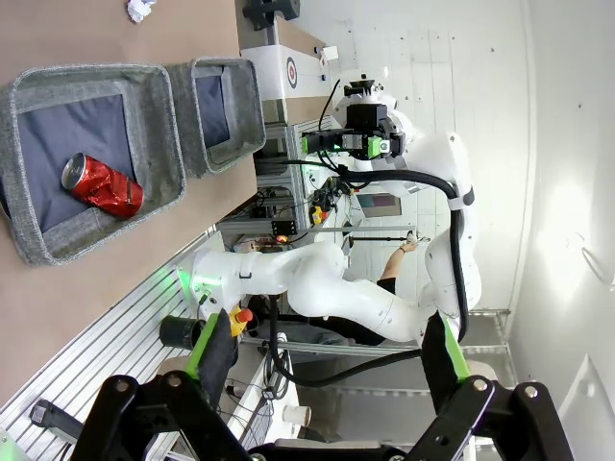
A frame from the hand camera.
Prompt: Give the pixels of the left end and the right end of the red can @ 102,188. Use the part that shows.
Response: 64,167 and 140,208

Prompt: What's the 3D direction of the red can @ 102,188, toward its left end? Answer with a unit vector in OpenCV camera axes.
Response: [-0.41, -0.33, -0.85]

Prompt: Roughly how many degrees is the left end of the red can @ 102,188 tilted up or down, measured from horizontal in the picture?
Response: Up by 28°.

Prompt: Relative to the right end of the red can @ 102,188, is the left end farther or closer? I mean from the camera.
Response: Closer.

